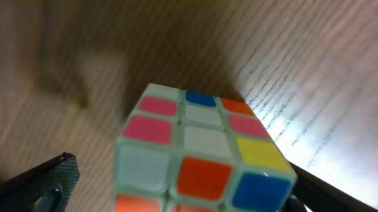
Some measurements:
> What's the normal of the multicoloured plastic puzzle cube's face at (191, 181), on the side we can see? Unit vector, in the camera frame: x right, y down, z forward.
(0.03, 0.34, -0.94)
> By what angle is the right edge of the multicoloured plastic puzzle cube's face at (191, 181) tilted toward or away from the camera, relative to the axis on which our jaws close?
2 degrees toward.
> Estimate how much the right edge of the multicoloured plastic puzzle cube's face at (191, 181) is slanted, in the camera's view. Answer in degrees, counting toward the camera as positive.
-2
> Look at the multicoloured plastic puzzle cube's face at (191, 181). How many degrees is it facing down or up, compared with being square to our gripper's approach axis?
7 degrees up.
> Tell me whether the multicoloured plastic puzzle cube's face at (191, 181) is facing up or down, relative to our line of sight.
Down.
